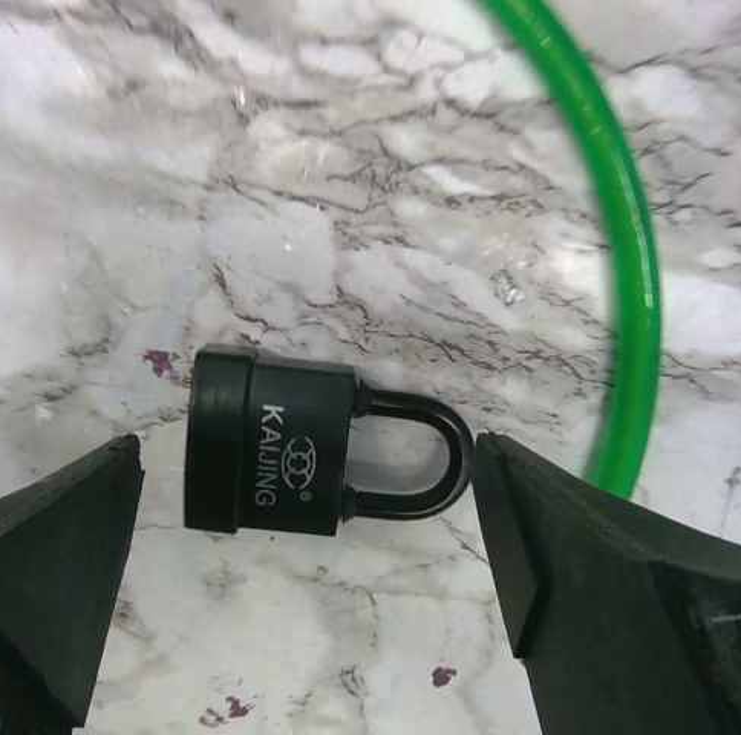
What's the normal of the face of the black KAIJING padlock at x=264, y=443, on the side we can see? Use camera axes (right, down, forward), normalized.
[0.04, 0.07, -1.00]
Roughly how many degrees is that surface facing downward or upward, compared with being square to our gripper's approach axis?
Upward by 45°.
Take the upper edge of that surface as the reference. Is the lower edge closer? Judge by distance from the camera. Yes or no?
No.
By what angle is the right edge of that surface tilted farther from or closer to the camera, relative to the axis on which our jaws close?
Closer to the camera by 1°.
